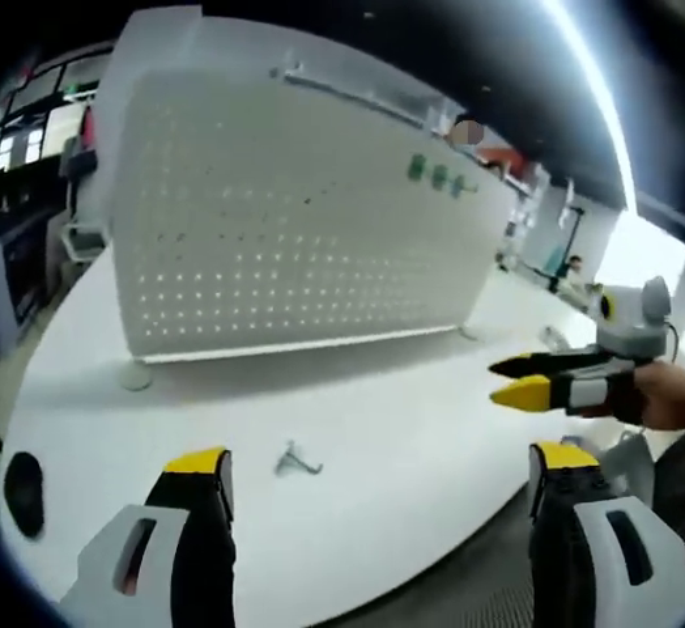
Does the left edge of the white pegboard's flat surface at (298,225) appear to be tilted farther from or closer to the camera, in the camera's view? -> closer
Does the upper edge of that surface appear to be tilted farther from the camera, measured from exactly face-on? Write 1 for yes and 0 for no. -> 0
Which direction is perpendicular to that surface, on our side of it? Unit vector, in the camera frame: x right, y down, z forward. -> [0.45, 0.51, -0.73]
